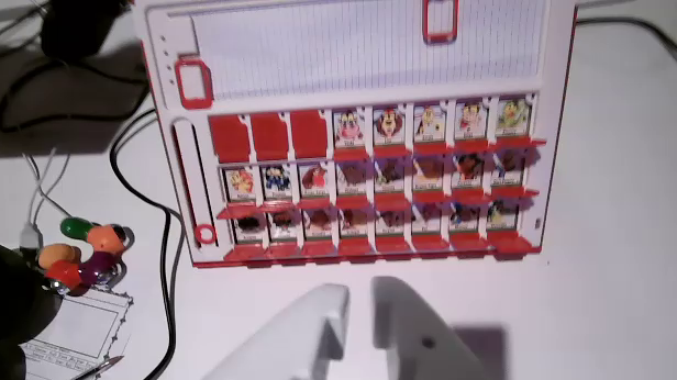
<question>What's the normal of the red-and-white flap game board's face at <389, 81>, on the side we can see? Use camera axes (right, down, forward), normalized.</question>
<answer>(0.00, 0.24, -0.97)</answer>
